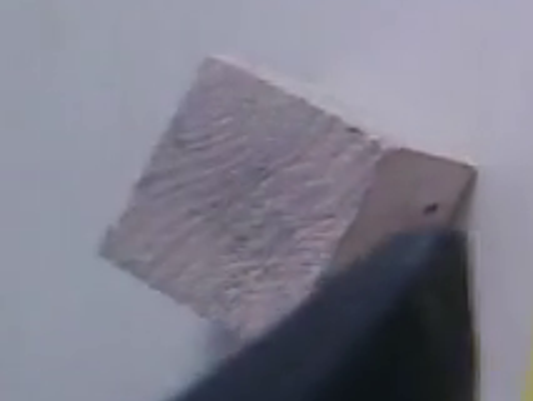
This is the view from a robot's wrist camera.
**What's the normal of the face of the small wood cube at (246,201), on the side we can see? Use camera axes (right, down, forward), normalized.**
x=-0.48, y=-0.06, z=-0.87

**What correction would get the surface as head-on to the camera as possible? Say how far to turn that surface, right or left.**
Turn it right by 30 degrees

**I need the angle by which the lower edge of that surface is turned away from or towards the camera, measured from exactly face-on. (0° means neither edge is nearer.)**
Towards the camera by 4 degrees

